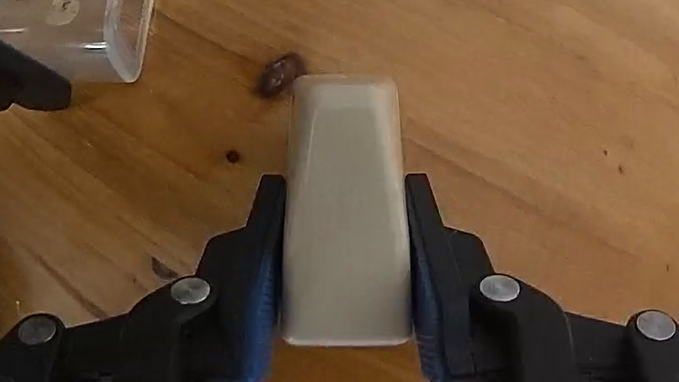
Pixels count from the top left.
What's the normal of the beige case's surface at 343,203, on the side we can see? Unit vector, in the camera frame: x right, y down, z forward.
x=-0.07, y=-0.27, z=-0.96

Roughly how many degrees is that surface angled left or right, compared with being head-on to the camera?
4° left.

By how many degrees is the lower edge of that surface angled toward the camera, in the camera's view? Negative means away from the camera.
14

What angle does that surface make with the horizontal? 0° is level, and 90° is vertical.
7°.

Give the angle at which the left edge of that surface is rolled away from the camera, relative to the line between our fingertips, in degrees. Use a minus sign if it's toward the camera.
3

